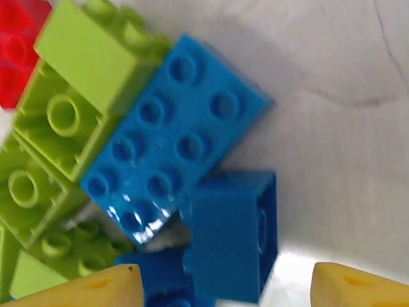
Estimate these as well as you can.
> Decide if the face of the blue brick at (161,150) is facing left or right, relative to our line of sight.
left
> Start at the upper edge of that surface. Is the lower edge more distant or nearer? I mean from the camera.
more distant
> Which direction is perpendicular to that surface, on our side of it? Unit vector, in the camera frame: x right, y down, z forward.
x=-0.34, y=0.15, z=-0.93
